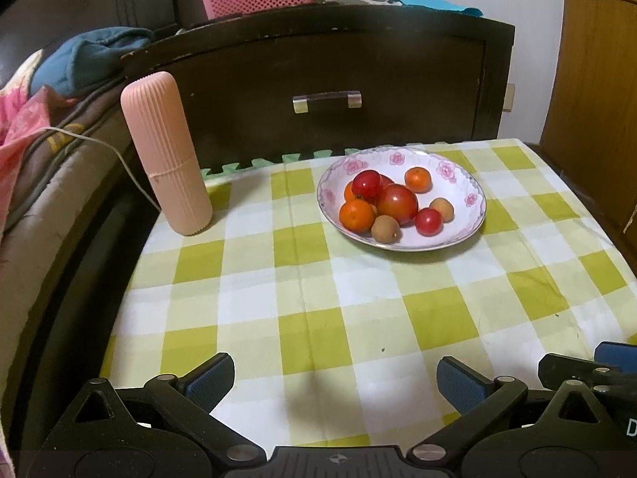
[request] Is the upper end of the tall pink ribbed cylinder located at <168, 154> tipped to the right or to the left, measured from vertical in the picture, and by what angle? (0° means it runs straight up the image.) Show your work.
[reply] Ends: upper <146, 76>; lower <196, 232>
Result: 18° left
